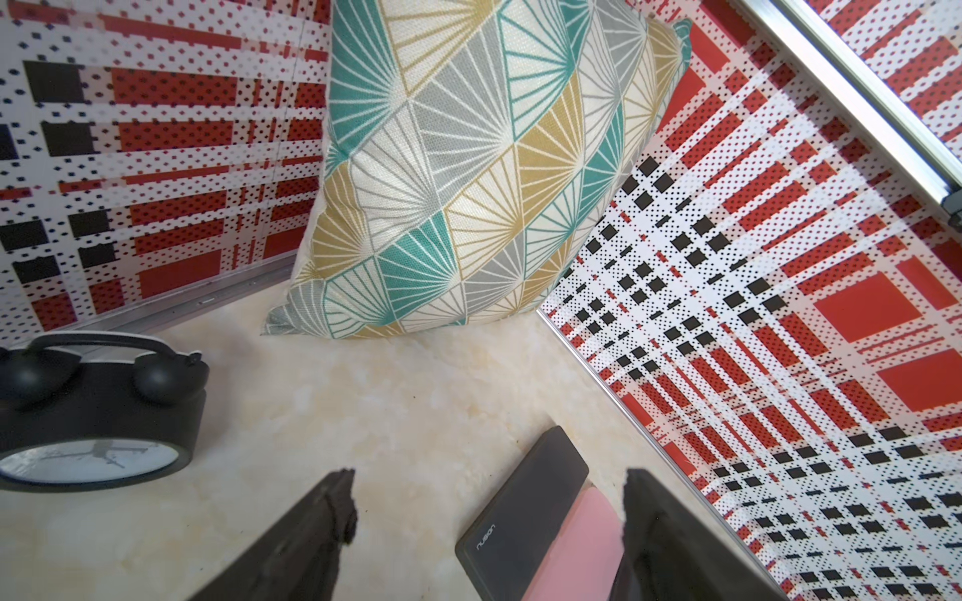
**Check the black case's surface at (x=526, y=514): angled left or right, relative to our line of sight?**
Right.

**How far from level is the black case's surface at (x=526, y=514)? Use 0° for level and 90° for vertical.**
1°.

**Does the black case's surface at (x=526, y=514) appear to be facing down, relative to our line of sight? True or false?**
False.

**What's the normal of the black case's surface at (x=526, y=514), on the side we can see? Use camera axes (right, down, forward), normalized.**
x=0.54, y=-0.54, z=-0.65

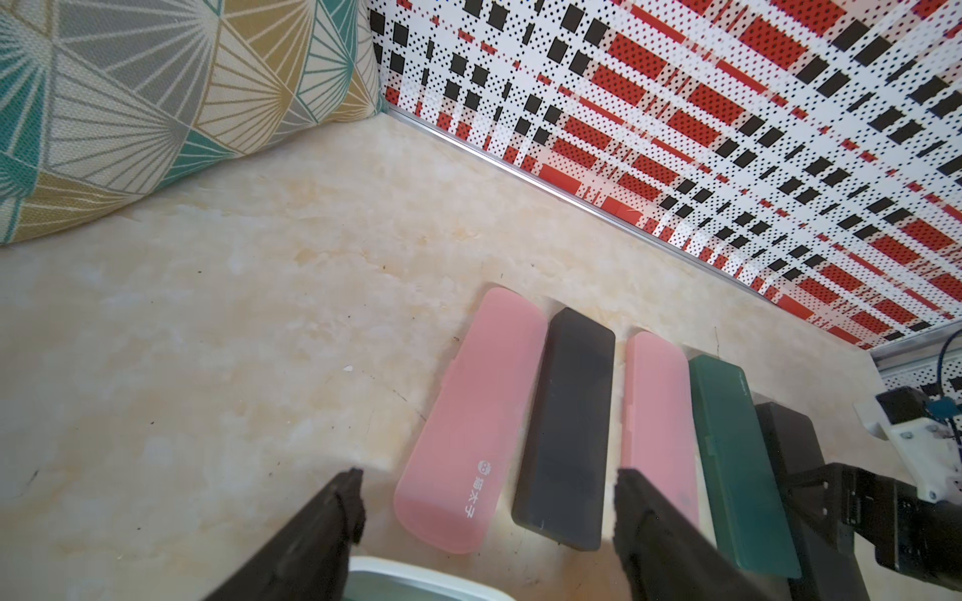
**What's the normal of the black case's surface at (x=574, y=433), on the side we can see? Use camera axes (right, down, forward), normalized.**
x=0.33, y=-0.47, z=-0.82

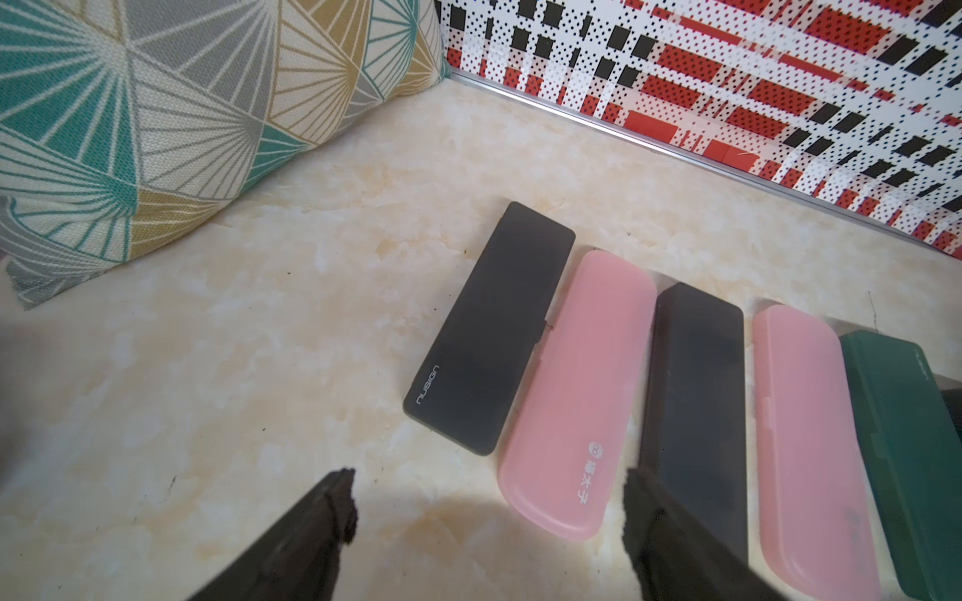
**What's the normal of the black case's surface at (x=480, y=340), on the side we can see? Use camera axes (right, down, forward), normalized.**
x=0.17, y=-0.41, z=-0.89

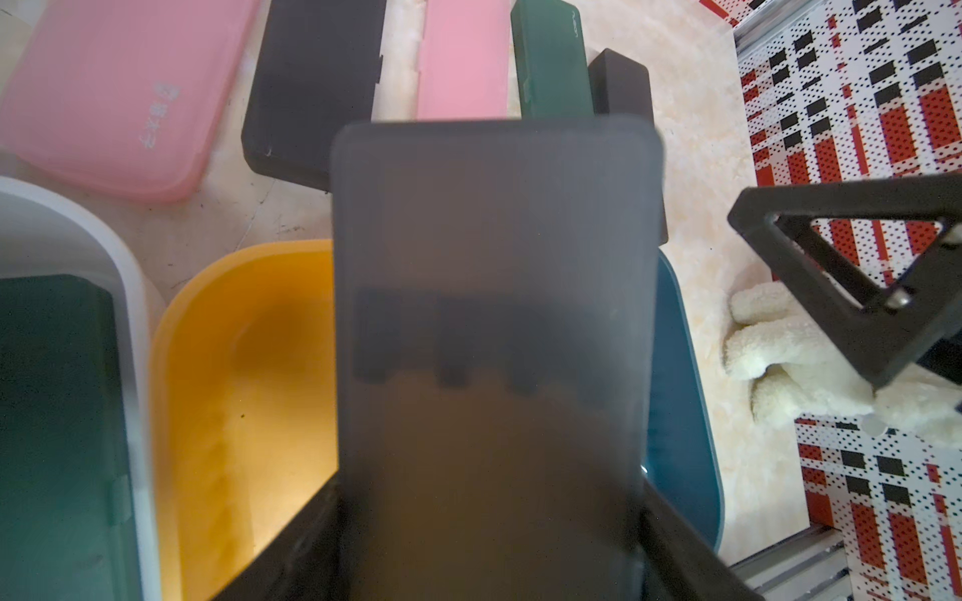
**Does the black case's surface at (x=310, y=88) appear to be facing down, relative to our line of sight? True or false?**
False.

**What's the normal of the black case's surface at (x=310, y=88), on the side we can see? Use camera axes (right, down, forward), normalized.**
x=0.44, y=-0.13, z=-0.89

